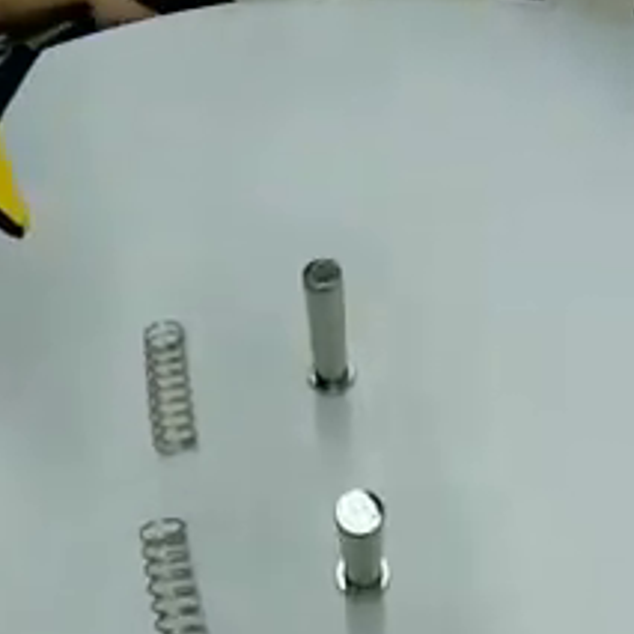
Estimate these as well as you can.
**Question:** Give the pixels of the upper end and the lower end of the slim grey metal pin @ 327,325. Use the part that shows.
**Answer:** 321,259 and 333,392

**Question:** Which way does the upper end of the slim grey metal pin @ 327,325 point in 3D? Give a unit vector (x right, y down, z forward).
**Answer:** x=-0.07, y=-0.61, z=-0.79

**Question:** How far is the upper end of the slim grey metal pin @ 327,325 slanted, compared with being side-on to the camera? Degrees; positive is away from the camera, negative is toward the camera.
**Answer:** -54

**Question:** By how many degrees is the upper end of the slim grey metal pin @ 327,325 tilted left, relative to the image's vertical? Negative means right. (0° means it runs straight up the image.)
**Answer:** 5

